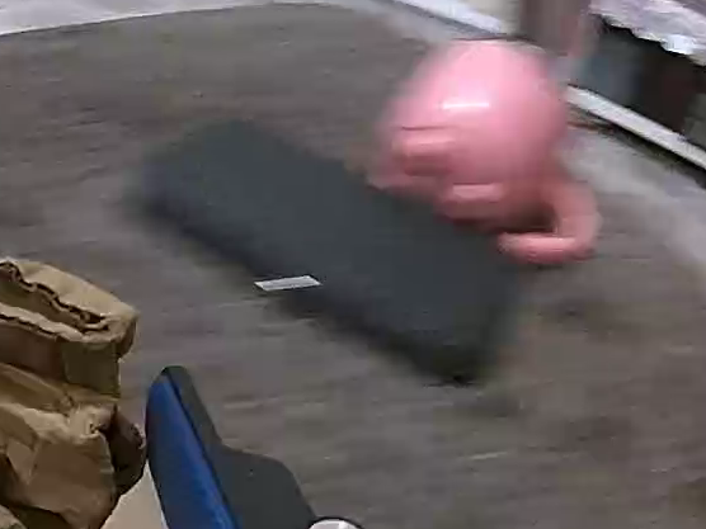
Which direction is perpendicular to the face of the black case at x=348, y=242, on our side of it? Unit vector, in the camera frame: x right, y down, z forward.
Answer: (0.26, -0.74, -0.62)
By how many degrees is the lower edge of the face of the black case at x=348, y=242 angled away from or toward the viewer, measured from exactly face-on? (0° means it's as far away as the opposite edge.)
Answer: 51 degrees toward.
